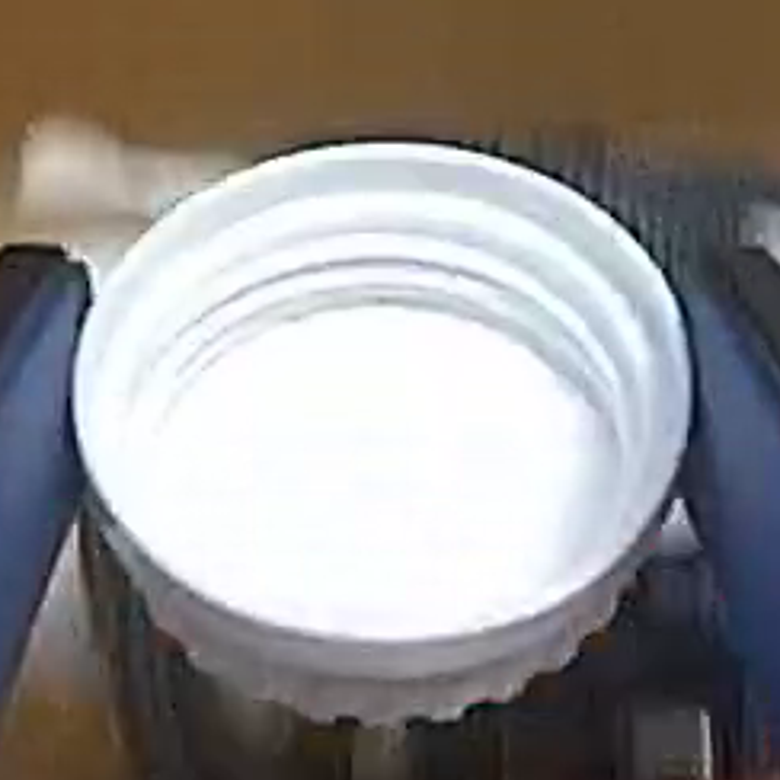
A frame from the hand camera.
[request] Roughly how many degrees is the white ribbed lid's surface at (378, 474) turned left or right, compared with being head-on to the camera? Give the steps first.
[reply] Normal (right, down, forward): (0.03, -0.51, -0.86)
Result: right by 2 deg
